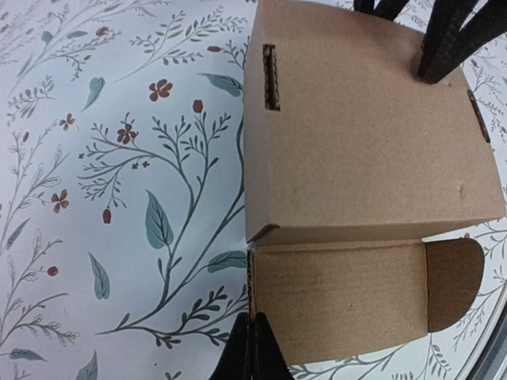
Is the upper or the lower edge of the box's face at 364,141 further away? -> upper
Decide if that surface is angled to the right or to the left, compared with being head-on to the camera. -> right
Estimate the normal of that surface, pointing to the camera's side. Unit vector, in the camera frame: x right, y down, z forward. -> [0.09, -0.27, -0.96]
